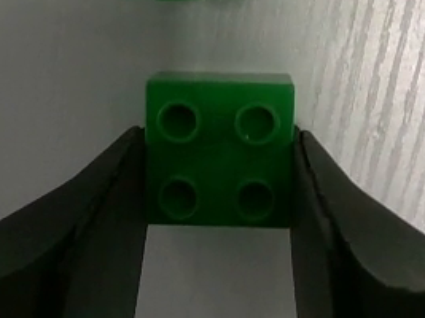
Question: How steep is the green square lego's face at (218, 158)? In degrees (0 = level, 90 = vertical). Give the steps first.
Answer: Normal (right, down, forward): (-0.09, 0.21, -0.97)
Up: (-0.07, 0.24, -0.97)
Result: 2 degrees

